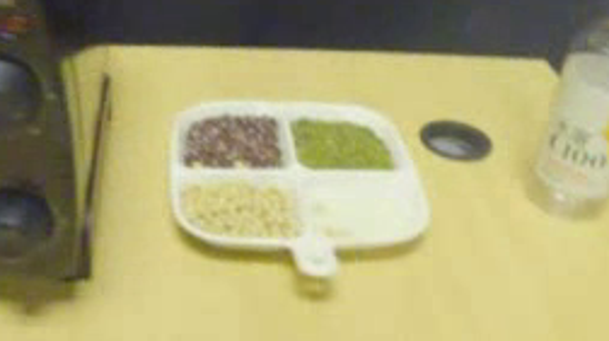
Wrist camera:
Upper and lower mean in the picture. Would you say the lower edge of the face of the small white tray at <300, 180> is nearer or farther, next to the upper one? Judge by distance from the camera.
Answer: Nearer
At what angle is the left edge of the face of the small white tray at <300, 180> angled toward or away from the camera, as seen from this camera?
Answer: Toward the camera by 8°
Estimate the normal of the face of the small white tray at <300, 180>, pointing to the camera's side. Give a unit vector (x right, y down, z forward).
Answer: (0.09, -0.79, -0.60)
